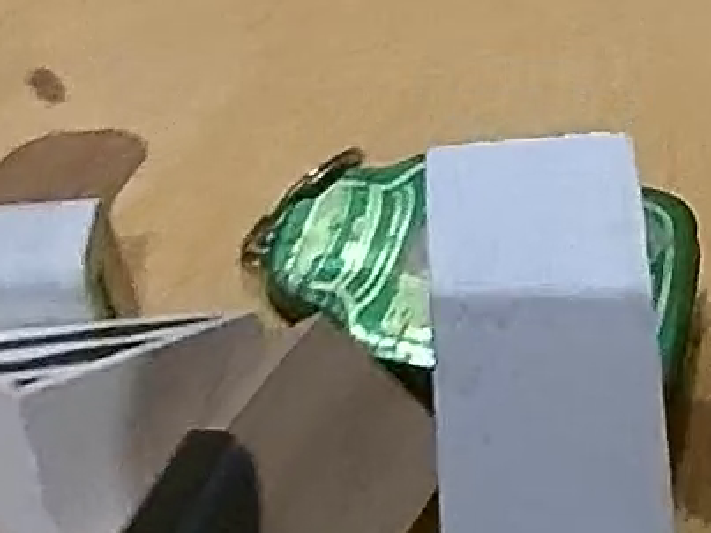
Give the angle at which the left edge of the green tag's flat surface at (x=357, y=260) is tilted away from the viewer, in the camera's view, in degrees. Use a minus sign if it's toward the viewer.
8
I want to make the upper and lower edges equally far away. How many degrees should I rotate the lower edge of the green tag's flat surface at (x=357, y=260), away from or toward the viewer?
turn it 36° away from the viewer
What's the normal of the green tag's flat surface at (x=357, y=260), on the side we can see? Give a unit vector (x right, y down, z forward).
[-0.11, -0.58, -0.81]
